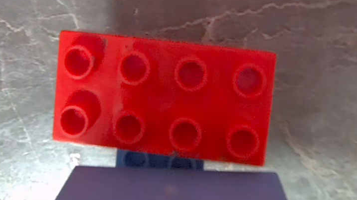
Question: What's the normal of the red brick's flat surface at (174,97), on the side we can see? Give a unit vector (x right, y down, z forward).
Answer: [-0.04, 0.21, -0.98]

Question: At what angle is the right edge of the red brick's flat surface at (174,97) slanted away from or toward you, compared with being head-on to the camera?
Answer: 3° toward

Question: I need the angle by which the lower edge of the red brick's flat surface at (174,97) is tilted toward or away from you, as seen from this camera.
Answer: 12° away

